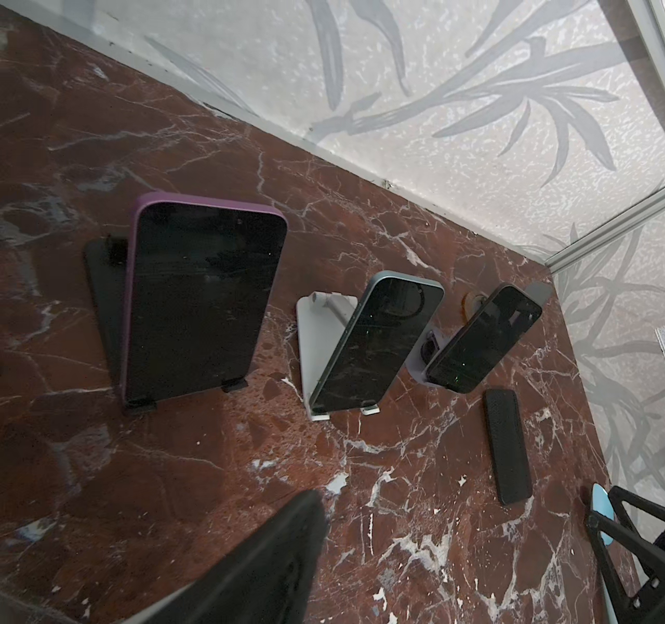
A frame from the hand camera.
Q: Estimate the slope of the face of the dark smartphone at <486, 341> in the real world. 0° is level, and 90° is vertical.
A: 65°
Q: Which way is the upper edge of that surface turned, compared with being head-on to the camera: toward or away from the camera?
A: toward the camera
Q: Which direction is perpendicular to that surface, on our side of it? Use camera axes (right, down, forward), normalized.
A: (0.00, 0.59, -0.81)
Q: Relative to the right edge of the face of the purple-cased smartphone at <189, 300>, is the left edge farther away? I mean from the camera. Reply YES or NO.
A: NO
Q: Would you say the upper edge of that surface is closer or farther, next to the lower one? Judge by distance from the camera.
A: closer
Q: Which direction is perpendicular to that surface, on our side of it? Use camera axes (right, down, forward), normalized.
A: (0.42, 0.66, -0.62)
